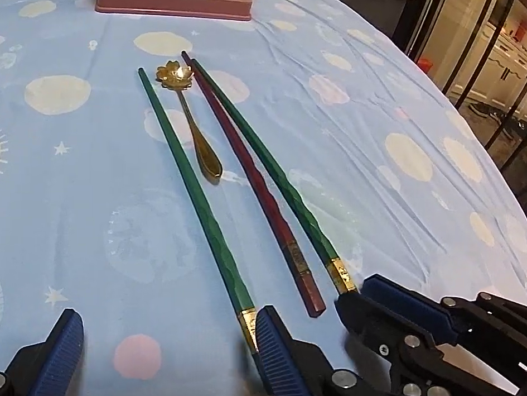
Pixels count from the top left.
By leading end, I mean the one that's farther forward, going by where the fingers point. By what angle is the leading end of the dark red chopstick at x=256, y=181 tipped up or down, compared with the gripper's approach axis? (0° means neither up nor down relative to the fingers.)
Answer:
40° up
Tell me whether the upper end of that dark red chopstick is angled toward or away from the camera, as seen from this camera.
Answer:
away from the camera
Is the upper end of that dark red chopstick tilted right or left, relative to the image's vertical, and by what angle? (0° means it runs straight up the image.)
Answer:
27° left
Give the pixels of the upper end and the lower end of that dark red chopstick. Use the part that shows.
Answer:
x=182, y=51 and x=319, y=315
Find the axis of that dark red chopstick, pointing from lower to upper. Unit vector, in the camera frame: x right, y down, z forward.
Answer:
[-0.38, -0.76, 0.52]
